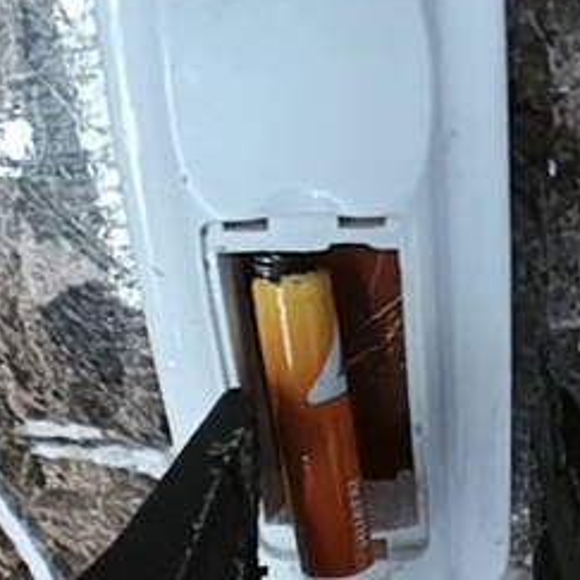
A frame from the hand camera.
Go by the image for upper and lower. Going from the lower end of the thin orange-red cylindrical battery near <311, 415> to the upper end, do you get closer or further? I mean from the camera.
closer

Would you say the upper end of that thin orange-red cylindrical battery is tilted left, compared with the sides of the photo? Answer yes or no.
yes

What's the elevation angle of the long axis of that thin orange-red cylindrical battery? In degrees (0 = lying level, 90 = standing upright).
8 degrees

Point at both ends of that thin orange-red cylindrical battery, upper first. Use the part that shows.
<286, 252> and <339, 578>

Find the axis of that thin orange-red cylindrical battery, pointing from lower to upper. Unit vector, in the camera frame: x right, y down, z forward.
[-0.13, -0.93, -0.35]

